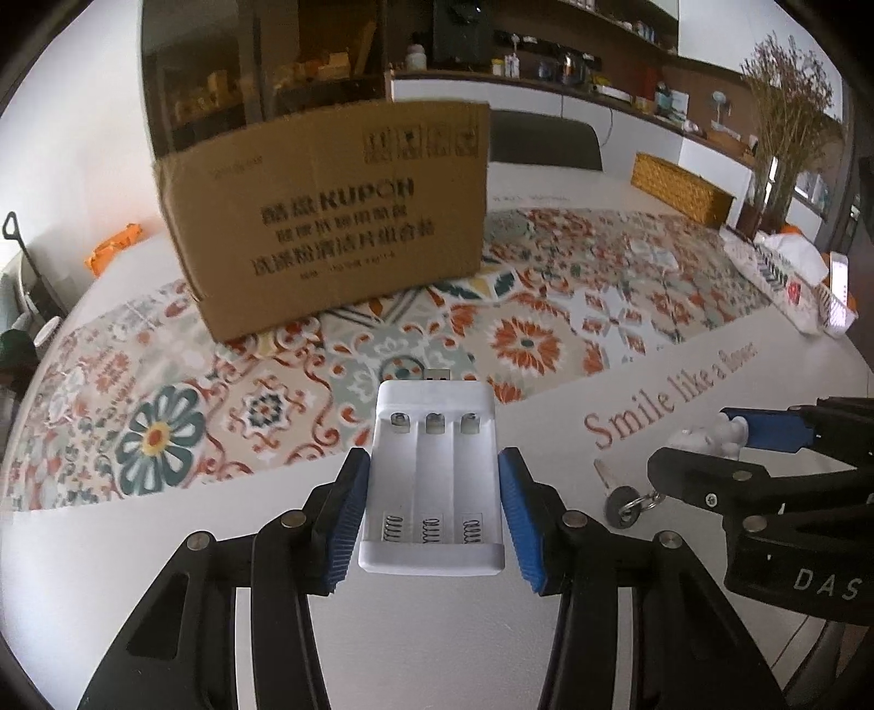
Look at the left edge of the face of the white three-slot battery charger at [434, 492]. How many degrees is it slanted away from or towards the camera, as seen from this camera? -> Towards the camera by 4°
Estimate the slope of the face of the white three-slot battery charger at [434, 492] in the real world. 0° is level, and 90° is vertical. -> 3°
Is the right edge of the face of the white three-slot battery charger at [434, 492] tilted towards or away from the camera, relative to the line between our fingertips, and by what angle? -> Away from the camera by 3°
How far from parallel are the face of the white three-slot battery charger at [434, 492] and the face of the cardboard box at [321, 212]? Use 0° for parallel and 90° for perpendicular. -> 90°
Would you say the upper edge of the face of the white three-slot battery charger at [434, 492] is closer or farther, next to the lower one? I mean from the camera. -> Farther
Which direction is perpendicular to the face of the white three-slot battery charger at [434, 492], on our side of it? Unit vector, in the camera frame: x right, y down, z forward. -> x=0.07, y=-0.72, z=-0.69
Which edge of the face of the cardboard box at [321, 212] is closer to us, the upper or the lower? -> The upper edge
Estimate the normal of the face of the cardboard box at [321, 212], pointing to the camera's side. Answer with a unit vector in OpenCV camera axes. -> x=0.40, y=0.65, z=-0.65
